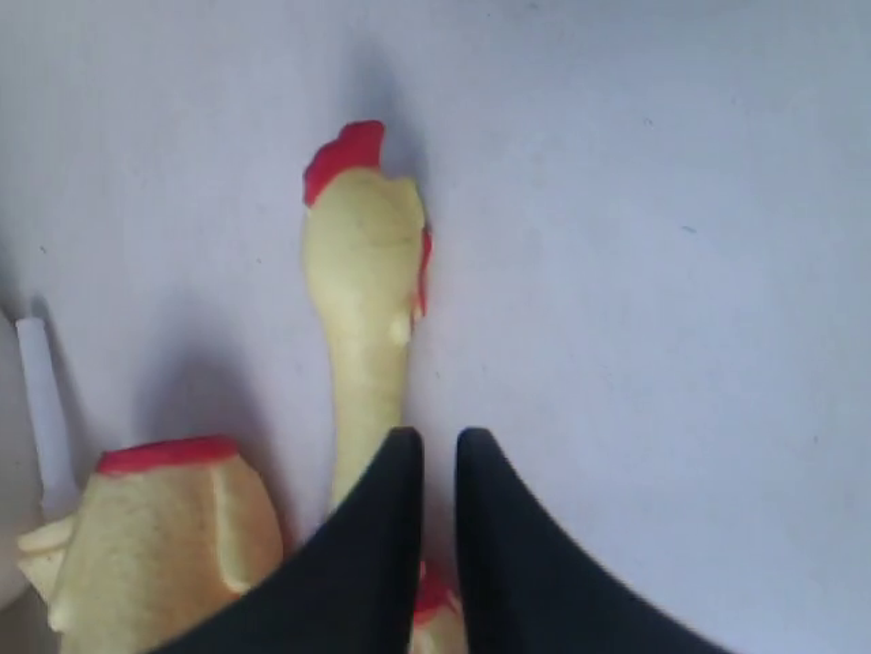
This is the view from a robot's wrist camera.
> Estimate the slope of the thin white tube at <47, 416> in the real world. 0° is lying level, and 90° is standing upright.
8 degrees
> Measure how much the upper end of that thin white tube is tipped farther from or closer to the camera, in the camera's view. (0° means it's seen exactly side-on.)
14 degrees farther
